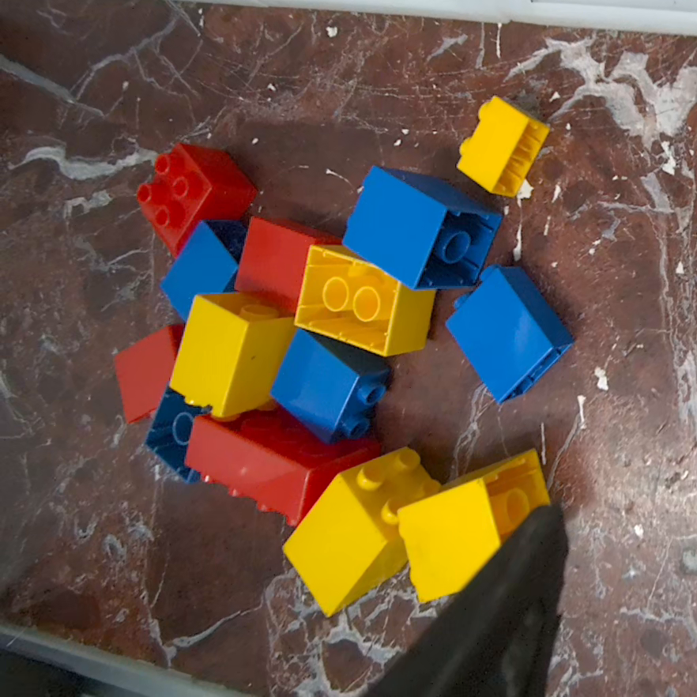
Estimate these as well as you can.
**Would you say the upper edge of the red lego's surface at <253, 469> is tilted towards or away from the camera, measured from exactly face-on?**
Towards

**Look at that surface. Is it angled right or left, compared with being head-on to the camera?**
Left

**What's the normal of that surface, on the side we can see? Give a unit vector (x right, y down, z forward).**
x=-0.75, y=0.09, z=-0.66

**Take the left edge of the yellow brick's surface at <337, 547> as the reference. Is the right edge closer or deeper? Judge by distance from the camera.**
Closer

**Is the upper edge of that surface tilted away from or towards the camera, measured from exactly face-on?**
Towards

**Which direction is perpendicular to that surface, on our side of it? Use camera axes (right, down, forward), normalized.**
x=-0.76, y=0.10, z=-0.65

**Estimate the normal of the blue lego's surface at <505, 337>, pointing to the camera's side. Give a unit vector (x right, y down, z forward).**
x=-0.76, y=0.11, z=-0.64

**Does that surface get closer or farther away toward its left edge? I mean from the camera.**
Farther away

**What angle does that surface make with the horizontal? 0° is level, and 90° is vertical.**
1 degree

